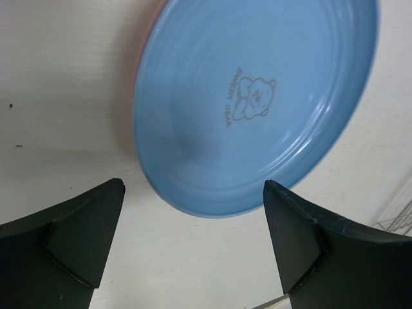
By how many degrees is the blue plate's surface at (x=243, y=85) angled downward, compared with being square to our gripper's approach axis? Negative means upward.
-14

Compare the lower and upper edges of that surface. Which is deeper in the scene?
Lower.

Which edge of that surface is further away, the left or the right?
Right.

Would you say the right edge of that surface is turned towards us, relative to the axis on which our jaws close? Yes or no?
No.

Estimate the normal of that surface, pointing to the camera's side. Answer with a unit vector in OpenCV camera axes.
[0.44, 0.54, -0.72]

